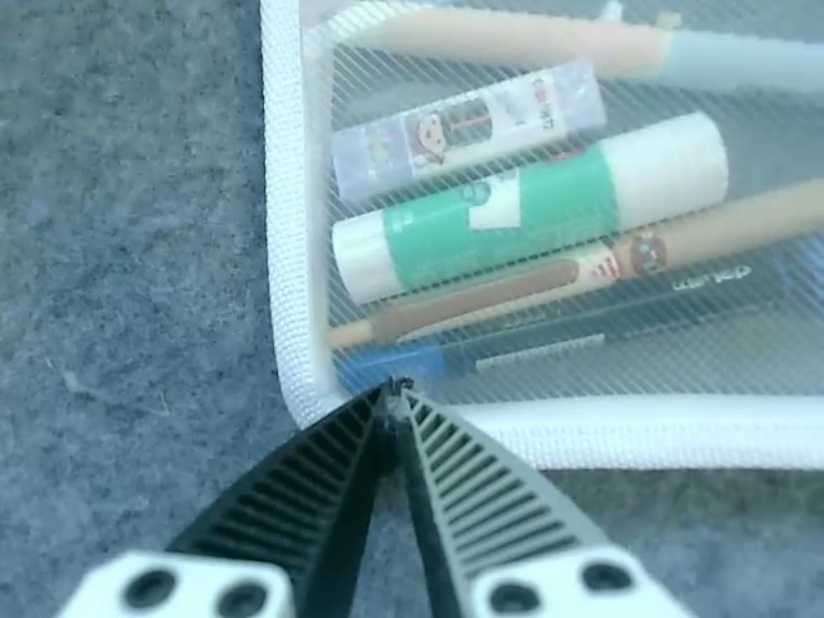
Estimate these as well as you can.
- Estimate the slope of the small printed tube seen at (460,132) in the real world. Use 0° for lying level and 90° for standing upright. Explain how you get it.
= Ends: right (600,88); left (332,173)
Axis, left to right (right, down, forward): (0.95, -0.25, -0.17)
Up: (-0.20, -0.11, -0.97)
Result: 0°
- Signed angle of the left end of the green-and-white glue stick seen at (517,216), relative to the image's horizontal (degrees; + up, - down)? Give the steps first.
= Ends: left (339,269); right (725,153)
Result: -17
